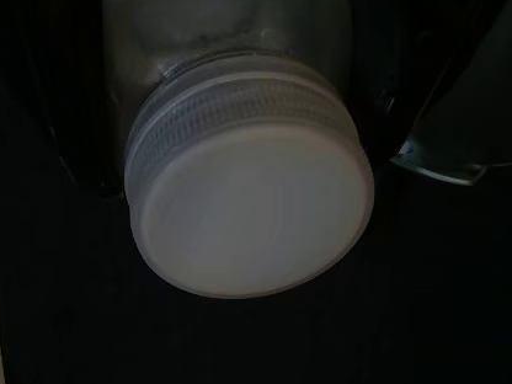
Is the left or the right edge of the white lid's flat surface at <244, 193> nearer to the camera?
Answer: left
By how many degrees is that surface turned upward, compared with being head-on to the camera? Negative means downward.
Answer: -33
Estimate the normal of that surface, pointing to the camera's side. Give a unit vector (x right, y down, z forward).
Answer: (0.20, 0.53, -0.82)
